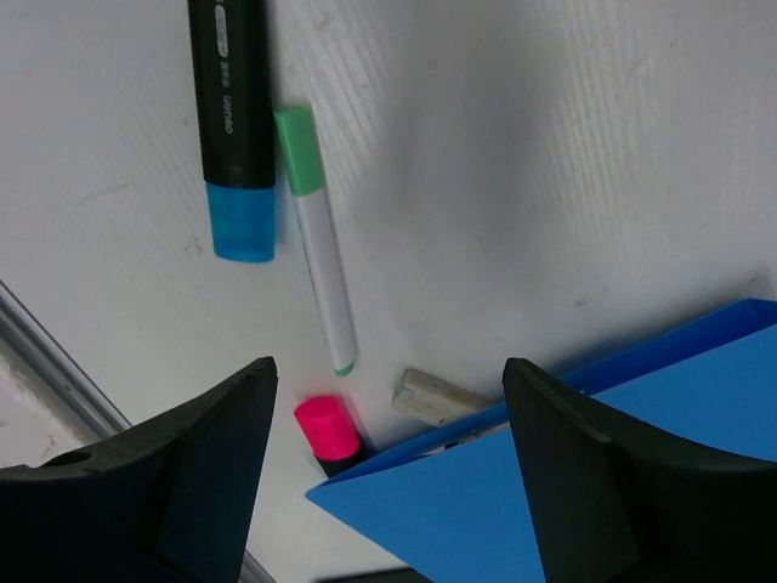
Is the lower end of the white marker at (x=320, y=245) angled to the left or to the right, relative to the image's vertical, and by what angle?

right by 11°

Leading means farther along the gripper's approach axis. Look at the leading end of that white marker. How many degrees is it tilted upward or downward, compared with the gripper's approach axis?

up by 75°

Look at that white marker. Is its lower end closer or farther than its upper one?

farther

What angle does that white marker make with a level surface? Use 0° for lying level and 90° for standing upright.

0°

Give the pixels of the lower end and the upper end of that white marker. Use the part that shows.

(x=346, y=375) and (x=292, y=107)

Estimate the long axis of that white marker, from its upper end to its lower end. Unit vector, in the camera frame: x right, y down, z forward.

[0.10, 0.84, 0.54]

